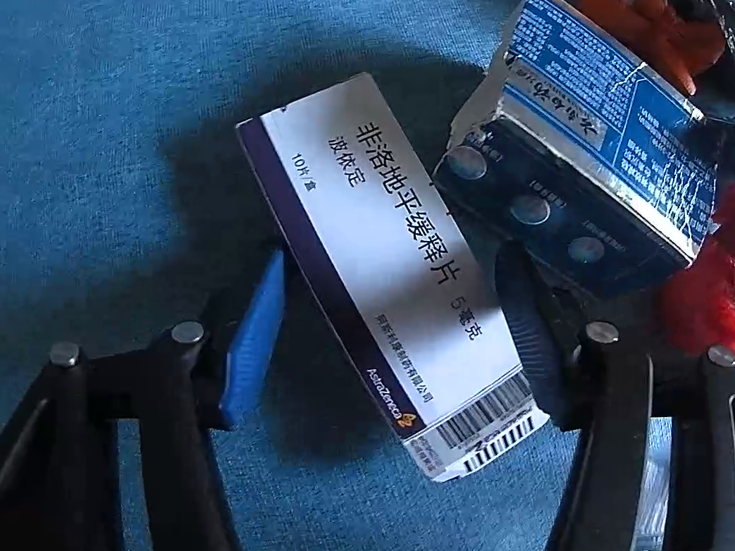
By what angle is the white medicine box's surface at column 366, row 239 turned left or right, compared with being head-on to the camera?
Right by 5 degrees
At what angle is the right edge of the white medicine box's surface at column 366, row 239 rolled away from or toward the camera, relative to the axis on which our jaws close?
Away by 7 degrees
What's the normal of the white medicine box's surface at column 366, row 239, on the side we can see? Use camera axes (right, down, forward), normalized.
[0.09, -0.03, -1.00]
